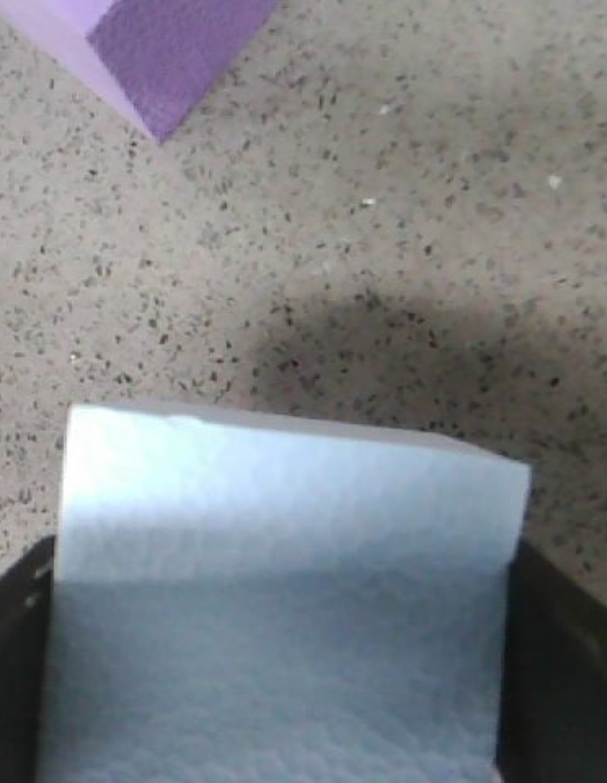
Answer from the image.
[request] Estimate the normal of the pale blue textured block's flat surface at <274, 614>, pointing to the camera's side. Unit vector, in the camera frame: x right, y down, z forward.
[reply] (0.08, -0.02, -1.00)
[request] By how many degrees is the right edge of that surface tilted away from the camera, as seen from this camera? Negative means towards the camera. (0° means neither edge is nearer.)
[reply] 2
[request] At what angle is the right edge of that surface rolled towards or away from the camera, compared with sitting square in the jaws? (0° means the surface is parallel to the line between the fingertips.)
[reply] 3° away.
